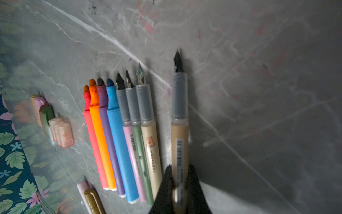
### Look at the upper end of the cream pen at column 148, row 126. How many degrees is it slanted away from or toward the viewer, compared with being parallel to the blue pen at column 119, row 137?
Toward by 2°.

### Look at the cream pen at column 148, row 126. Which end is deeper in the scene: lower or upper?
Lower.

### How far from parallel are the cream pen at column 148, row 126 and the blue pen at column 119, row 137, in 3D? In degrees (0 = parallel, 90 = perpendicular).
2°.

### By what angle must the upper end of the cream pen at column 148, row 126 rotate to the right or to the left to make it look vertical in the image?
Turn it right by 8°.

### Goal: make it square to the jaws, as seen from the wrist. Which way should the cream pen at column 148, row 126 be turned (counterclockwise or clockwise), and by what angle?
Turn it CW by 6°.

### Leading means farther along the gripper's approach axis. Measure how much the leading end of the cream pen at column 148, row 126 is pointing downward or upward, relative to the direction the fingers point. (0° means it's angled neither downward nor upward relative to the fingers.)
Up by 74°.

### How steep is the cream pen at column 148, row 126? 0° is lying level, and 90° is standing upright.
1°.

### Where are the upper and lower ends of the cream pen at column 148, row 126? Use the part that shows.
column 139, row 63 and column 158, row 198

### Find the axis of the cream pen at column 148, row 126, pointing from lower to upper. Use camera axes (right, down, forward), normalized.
[-0.11, -0.97, -0.20]

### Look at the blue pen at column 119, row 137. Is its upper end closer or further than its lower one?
Closer.

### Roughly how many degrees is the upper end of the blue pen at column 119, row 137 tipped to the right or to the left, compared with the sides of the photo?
Left by 12°.

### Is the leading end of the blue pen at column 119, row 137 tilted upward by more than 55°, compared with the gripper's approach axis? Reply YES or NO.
YES

